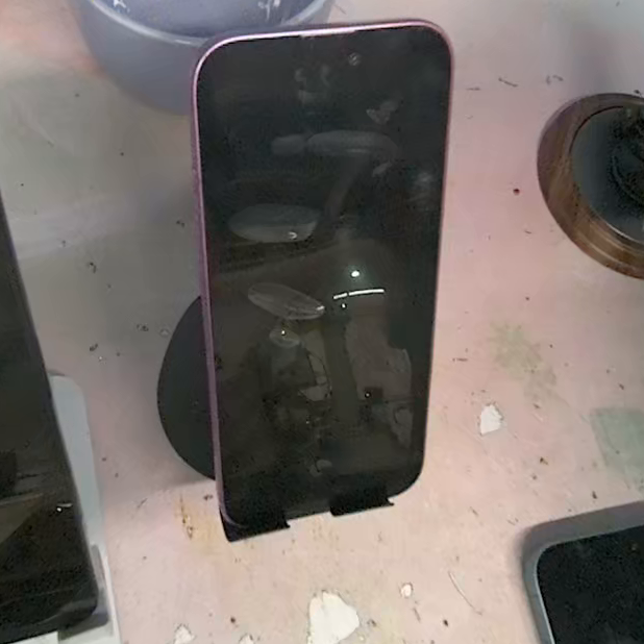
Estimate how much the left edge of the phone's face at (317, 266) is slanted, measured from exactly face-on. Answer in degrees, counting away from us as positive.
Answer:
-20
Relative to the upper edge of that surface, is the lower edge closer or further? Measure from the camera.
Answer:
Further.
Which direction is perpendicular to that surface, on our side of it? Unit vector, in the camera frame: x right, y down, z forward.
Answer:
x=0.32, y=0.46, z=-0.83
